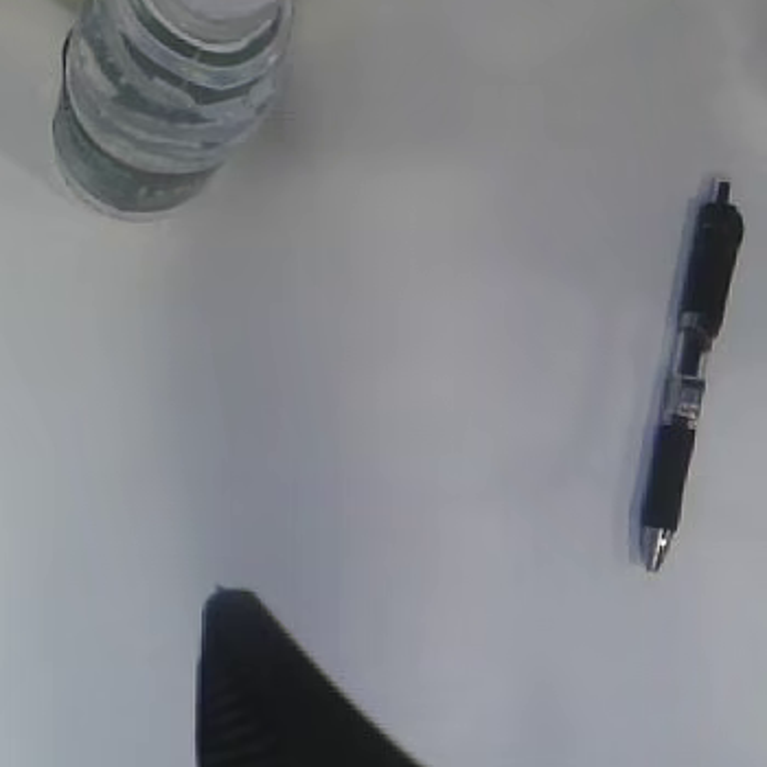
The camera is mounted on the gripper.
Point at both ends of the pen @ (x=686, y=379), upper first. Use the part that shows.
(x=728, y=183) and (x=646, y=570)
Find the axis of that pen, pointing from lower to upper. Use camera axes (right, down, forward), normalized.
(0.21, -0.97, 0.10)
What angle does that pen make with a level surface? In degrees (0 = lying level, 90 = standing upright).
1°.
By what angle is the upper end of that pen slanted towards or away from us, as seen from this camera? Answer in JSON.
{"direction": "away", "degrees": 9}
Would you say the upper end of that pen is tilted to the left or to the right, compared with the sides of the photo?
Right.
